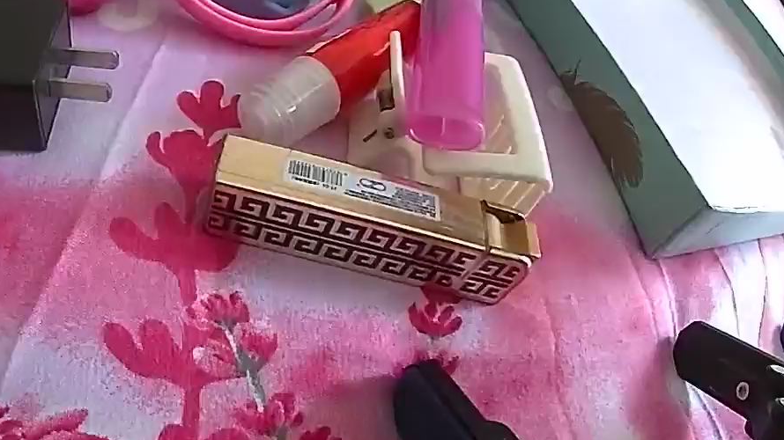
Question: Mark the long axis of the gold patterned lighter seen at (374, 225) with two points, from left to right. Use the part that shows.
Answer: (210, 182) and (535, 269)

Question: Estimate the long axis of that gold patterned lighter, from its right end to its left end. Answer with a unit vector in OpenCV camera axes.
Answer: (-0.93, -0.24, -0.27)

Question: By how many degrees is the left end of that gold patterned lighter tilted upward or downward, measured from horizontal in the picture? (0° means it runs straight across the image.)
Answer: Upward by 15°

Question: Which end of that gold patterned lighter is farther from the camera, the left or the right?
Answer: The right end

